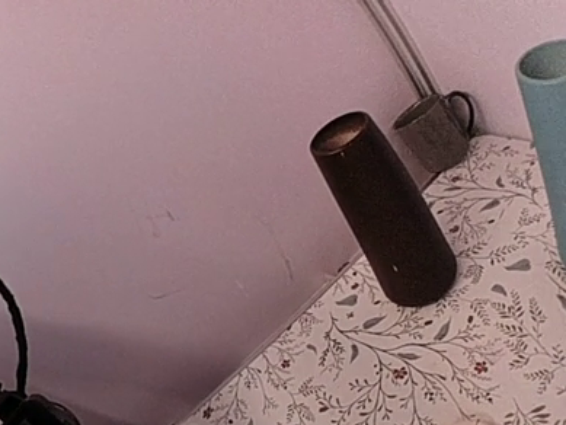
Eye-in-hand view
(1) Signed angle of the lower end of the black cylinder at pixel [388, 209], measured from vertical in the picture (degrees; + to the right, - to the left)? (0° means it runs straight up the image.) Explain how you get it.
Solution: Ends: lower [434, 301]; upper [333, 120]
Result: 29
